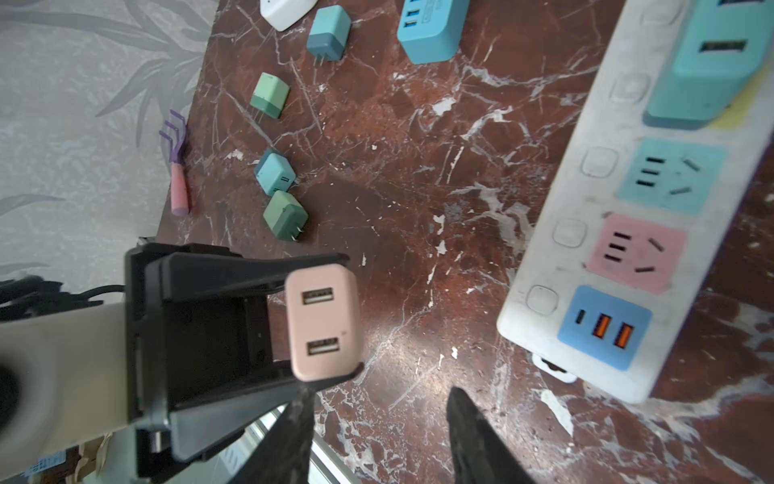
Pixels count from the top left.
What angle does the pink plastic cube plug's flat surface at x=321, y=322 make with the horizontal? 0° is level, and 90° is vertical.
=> 33 degrees
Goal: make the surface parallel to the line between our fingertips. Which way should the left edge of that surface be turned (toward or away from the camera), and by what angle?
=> Turn it away from the camera by 1 degree
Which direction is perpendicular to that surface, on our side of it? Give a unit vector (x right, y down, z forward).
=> (0.06, -0.18, -0.98)
